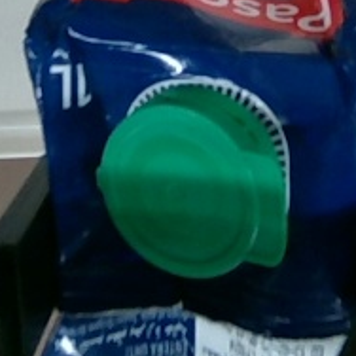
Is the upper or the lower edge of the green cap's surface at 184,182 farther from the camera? Lower.
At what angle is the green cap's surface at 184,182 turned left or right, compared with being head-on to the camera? 16 degrees left.
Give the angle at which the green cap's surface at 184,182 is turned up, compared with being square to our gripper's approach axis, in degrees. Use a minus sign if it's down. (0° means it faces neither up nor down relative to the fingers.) -7
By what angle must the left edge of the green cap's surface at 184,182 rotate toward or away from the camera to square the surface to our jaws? Turn it 9 degrees toward the camera.
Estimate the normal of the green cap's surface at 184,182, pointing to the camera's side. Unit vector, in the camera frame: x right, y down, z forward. [-0.24, 0.54, -0.81]
